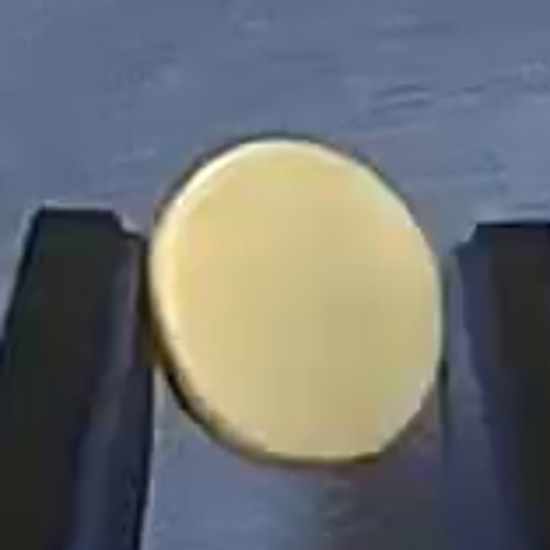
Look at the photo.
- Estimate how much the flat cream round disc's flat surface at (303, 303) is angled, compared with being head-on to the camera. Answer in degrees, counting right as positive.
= 12
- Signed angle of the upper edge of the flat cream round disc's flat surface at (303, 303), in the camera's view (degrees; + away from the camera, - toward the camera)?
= 10
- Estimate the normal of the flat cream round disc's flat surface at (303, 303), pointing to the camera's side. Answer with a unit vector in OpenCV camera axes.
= (0.19, -0.19, -0.96)
